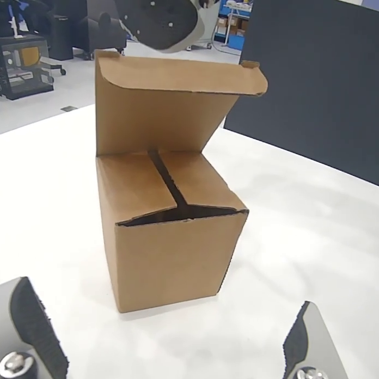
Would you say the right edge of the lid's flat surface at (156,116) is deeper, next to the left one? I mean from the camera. yes
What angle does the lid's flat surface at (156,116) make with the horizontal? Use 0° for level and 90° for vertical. 54 deg
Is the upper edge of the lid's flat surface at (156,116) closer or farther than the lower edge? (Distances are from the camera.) closer
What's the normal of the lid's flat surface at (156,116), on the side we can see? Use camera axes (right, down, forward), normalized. (0.19, 0.92, -0.35)
